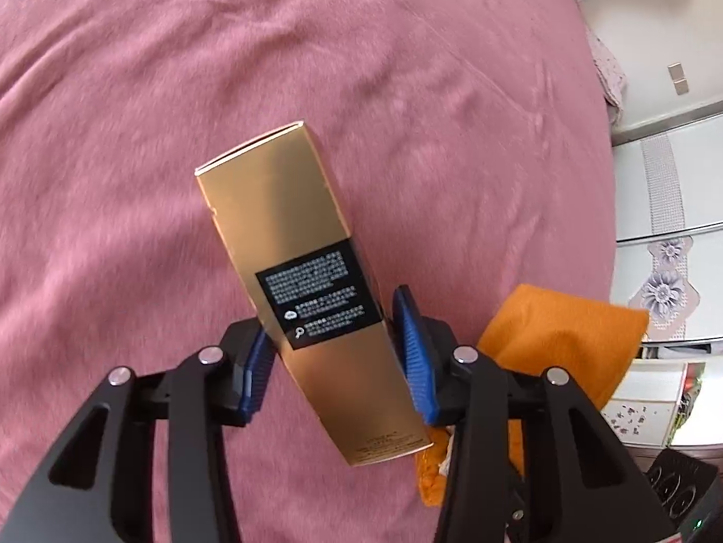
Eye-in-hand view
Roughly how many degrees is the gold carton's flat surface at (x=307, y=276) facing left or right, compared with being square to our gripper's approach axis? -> 2 degrees right.
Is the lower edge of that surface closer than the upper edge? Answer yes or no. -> No.
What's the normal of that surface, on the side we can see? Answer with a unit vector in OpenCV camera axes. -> (0.12, 0.31, -0.94)
